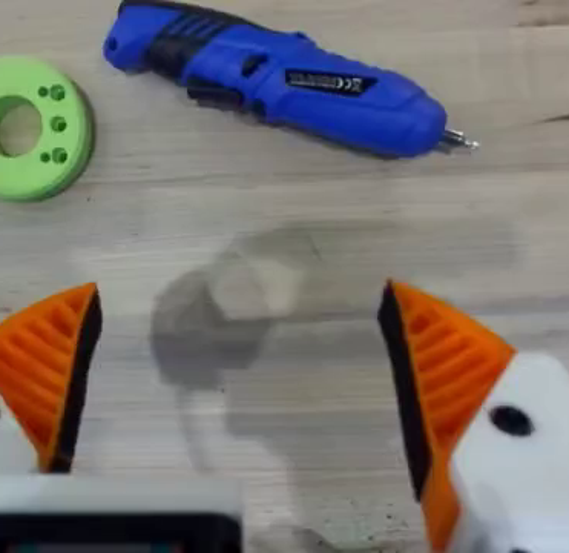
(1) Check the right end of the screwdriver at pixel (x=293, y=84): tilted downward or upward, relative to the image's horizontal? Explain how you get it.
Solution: Ends: right (x=478, y=144); left (x=108, y=25)
Result: down
